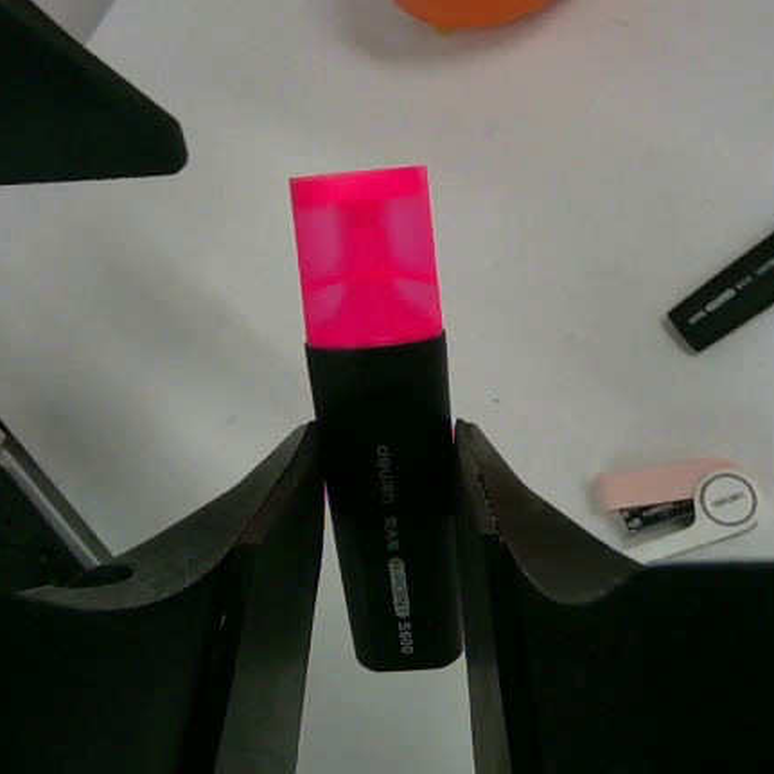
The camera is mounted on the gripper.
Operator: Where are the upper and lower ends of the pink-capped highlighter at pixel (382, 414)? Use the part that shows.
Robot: (355, 172) and (411, 670)
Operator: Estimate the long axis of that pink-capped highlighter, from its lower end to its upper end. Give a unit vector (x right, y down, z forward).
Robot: (-0.11, -0.96, -0.25)
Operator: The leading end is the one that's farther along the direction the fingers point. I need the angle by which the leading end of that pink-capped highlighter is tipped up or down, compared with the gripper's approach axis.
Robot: 52 degrees up
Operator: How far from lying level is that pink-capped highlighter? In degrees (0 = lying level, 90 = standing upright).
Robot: 26 degrees
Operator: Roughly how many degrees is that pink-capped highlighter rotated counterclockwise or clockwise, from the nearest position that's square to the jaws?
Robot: 6 degrees counterclockwise
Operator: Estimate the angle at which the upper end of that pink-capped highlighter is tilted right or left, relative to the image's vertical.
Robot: 6 degrees left
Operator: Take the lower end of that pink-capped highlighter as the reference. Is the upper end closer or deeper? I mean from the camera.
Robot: Closer
